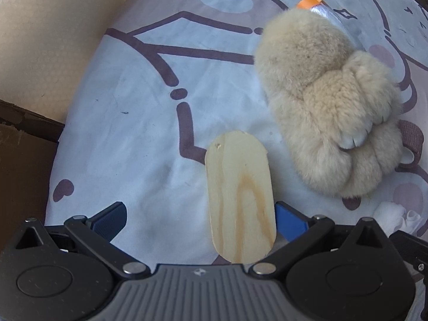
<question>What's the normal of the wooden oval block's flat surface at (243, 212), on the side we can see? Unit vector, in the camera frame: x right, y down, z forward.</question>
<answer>(-0.13, -0.18, -0.98)</answer>
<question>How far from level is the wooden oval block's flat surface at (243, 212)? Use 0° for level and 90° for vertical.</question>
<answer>5 degrees</answer>
